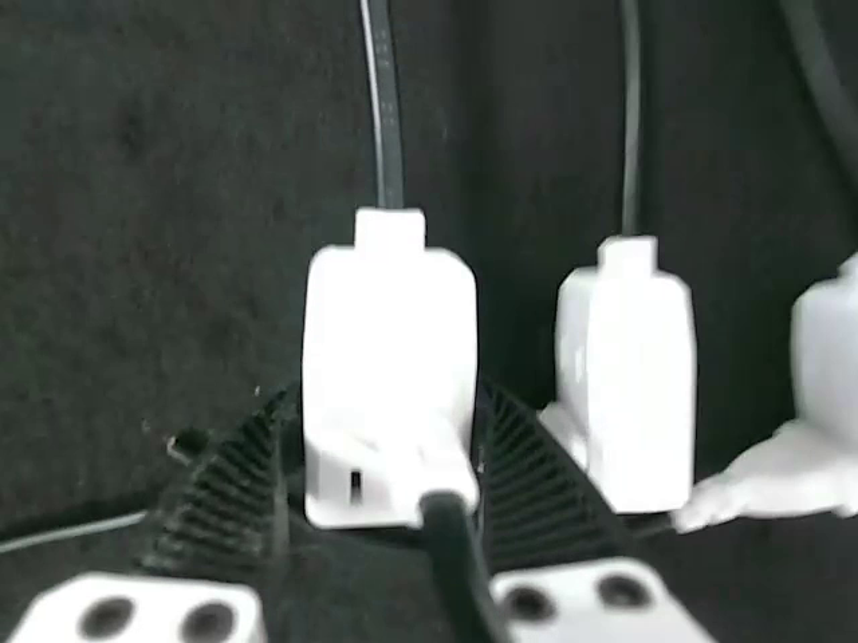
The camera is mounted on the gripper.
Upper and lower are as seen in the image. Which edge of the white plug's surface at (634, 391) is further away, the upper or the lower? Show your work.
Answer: Normal (right, down, forward): [0.05, 0.15, -0.99]
Result: The lower edge
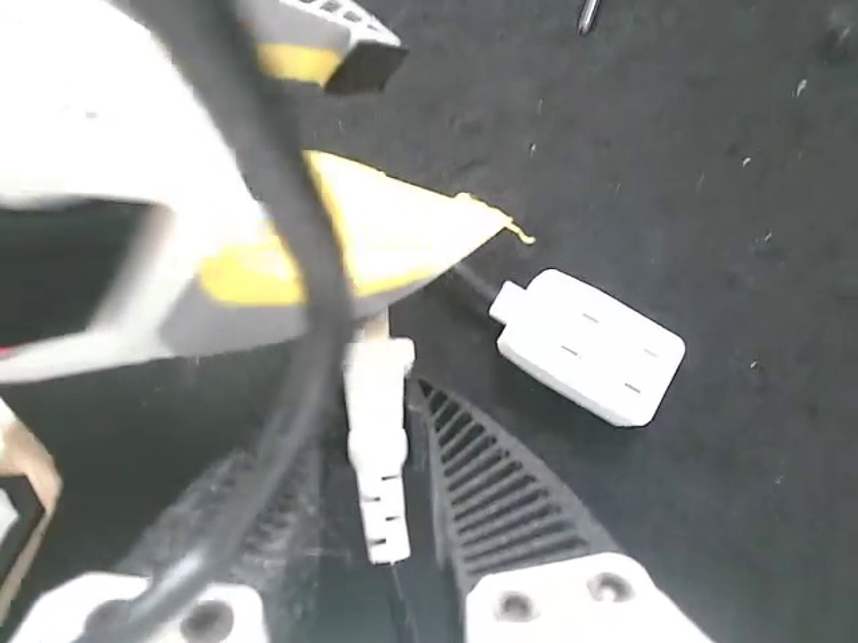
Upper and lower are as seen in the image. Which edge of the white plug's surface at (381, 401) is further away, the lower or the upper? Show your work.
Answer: Normal (right, down, forward): [0.36, 0.08, -0.93]
Result: The lower edge
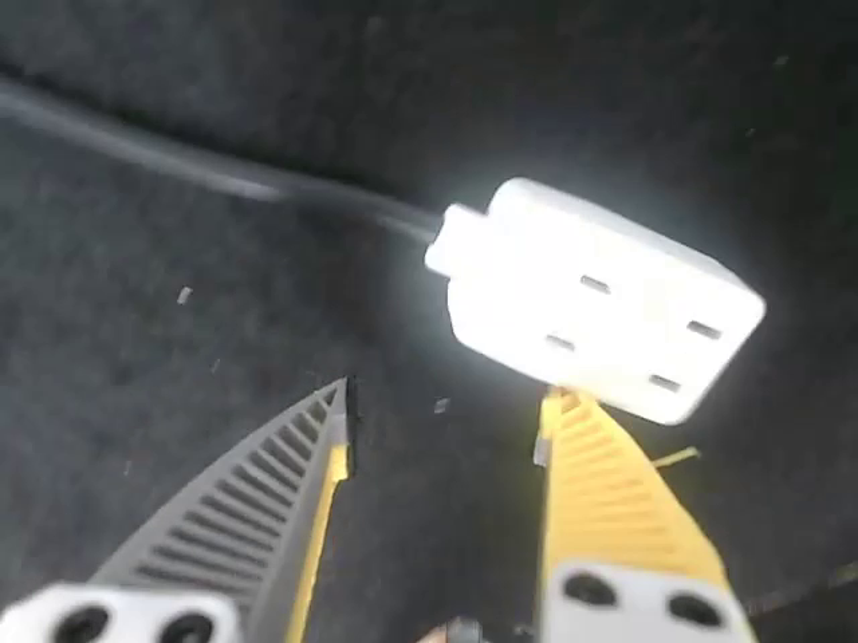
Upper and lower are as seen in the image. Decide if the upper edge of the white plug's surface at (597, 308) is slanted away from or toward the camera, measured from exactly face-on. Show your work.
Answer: Normal (right, down, forward): [-0.09, 0.53, -0.84]
Result: Toward the camera
